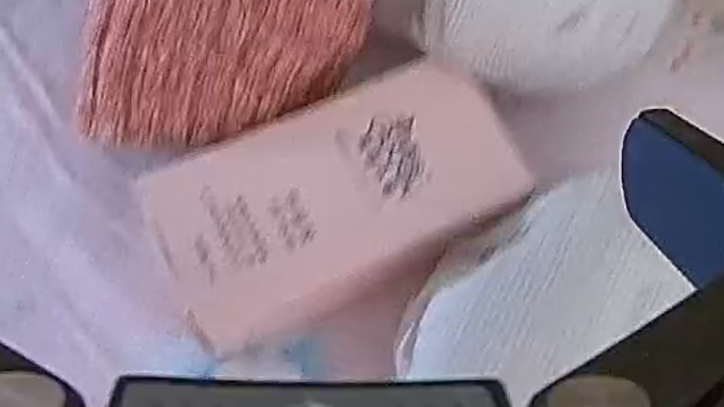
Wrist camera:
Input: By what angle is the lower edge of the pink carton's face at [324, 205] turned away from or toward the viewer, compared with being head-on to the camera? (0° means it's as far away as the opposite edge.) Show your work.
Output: Normal (right, down, forward): x=0.06, y=-0.30, z=-0.95
Result: toward by 17 deg
